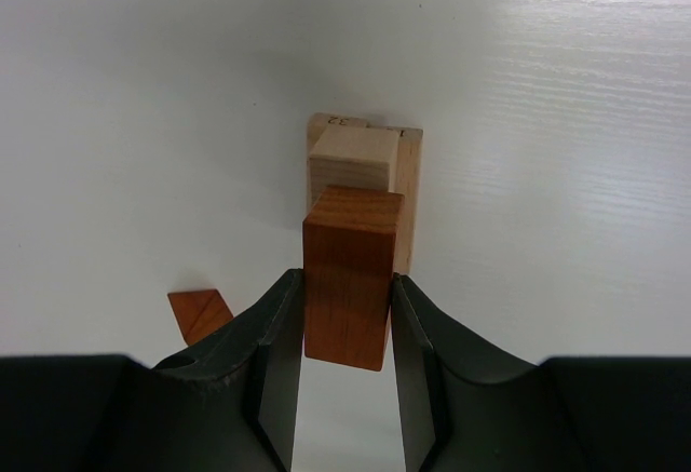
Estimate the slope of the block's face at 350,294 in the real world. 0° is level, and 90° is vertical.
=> 7 deg.
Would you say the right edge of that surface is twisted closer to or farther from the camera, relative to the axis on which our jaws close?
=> Closer to the camera.
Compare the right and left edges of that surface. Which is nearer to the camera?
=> The right edge.
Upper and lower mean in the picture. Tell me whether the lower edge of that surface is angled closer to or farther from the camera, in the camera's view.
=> Farther from the camera.
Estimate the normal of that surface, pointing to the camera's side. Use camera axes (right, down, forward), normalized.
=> [-0.19, 0.49, -0.85]
